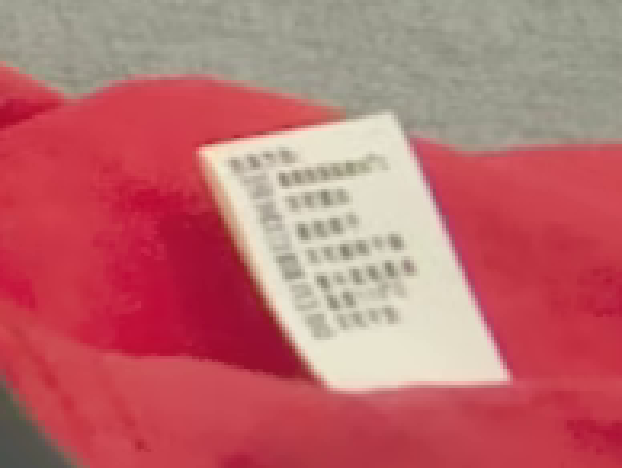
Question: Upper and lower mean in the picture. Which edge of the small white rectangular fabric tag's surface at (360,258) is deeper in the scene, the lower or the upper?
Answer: The upper edge.

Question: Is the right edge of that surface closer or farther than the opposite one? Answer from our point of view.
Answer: Farther.

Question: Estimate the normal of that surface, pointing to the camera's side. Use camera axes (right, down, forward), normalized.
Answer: [0.58, -0.32, -0.75]

